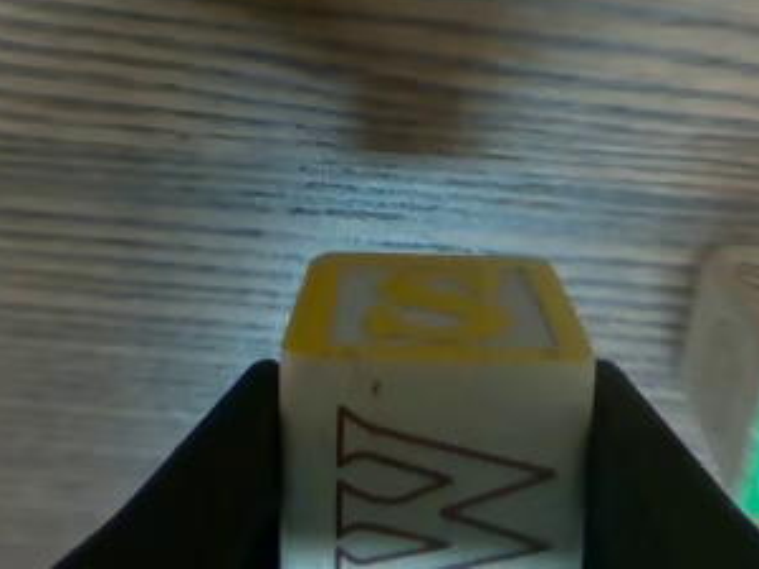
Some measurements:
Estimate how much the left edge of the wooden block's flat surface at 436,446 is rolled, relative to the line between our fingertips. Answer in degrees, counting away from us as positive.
-1
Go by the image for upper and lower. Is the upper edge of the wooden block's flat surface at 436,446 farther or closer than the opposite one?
closer
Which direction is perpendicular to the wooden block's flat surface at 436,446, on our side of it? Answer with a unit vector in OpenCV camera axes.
x=-0.03, y=0.32, z=-0.95
